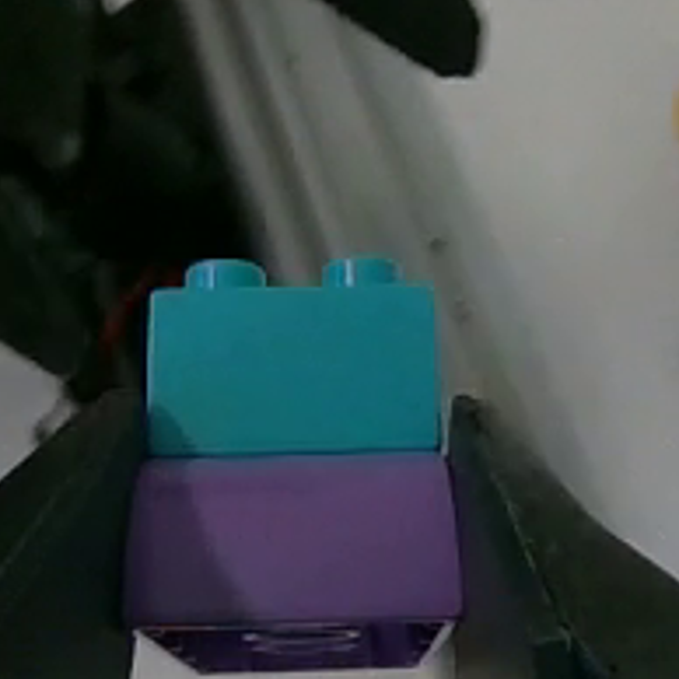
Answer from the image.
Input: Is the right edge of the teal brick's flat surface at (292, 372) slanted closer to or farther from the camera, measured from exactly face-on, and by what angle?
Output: closer by 3°
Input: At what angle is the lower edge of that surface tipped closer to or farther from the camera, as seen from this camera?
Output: closer by 22°
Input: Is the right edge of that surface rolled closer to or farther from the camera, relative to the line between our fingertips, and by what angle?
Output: 0°
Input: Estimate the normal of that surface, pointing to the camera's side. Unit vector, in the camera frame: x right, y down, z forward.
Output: (-0.02, -0.40, -0.92)
